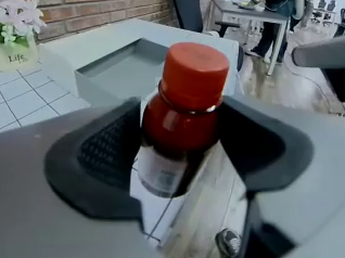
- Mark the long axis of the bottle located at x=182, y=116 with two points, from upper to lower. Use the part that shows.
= x=203, y=44 and x=154, y=194
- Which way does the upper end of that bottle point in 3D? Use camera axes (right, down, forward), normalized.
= x=0.22, y=-0.70, z=-0.69
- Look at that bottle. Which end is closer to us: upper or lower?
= upper
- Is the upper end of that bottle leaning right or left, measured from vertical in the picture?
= right
